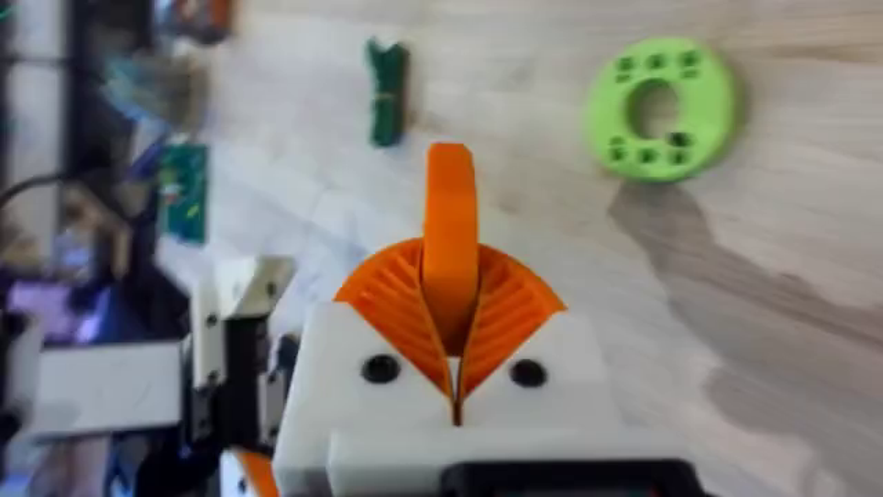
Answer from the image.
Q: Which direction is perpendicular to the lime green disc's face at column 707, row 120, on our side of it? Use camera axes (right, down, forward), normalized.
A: x=-0.68, y=0.00, z=-0.74
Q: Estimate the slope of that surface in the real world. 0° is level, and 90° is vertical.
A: 1°
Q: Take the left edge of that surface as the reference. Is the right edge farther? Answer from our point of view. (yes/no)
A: no
